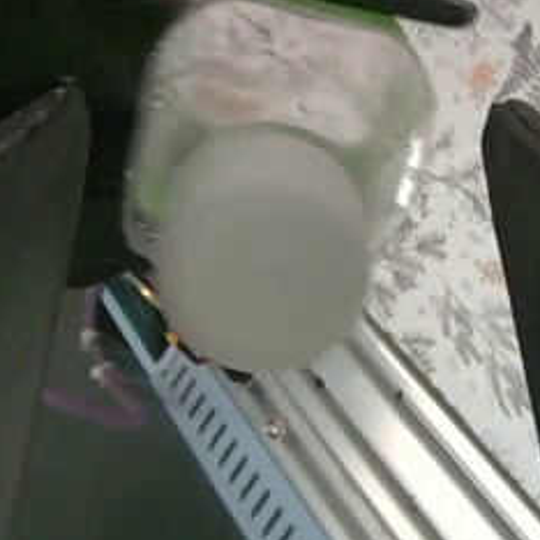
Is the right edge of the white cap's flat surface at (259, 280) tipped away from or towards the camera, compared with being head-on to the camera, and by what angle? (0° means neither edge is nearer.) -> 7° towards the camera
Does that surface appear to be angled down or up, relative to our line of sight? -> Down
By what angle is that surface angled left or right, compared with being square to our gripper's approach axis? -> 6° left
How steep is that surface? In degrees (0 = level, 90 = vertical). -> 43°
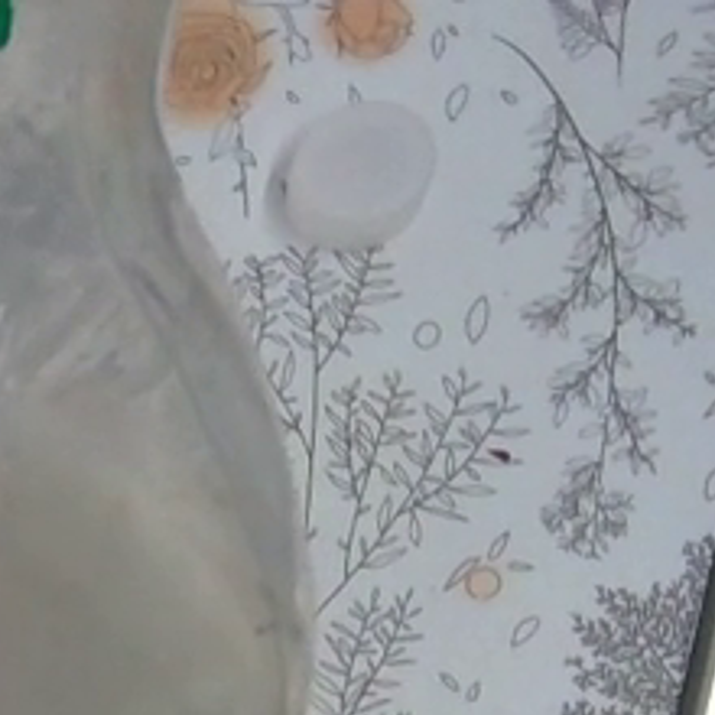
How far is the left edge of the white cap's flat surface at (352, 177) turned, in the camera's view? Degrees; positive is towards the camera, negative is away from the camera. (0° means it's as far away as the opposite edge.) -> 8
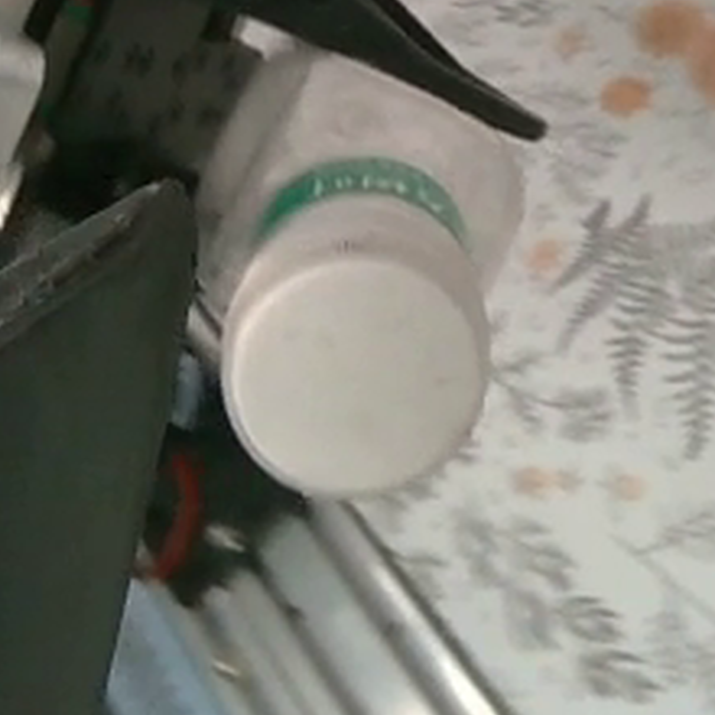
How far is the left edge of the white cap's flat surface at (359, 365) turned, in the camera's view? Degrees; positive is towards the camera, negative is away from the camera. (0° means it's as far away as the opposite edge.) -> -2
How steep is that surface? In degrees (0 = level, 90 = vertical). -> 49°
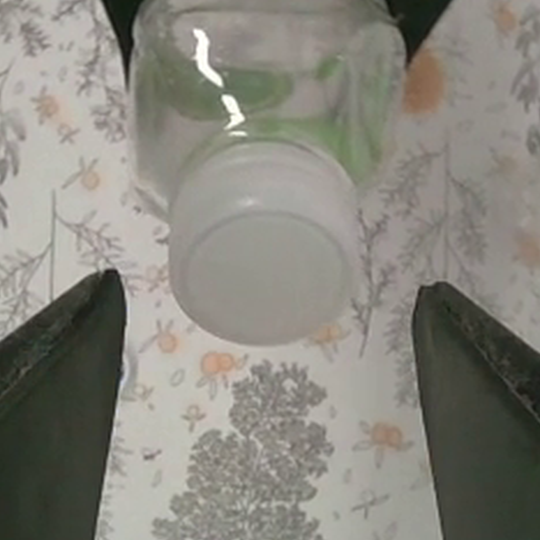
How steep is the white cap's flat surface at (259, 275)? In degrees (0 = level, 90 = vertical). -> 43°
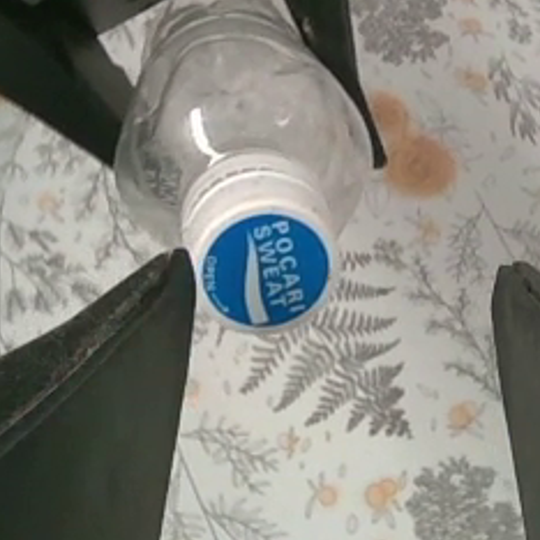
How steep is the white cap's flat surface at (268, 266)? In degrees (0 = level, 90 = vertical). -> 51°
